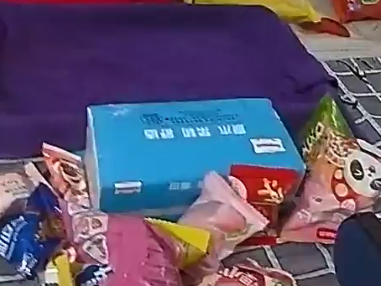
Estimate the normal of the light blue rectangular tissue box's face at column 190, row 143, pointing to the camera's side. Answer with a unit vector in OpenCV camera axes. x=0.14, y=-0.69, z=-0.71
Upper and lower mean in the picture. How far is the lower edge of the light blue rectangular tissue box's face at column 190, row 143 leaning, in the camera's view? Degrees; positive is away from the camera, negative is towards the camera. -44
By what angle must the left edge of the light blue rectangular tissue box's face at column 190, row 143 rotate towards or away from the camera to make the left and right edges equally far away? turn it 11 degrees away from the camera
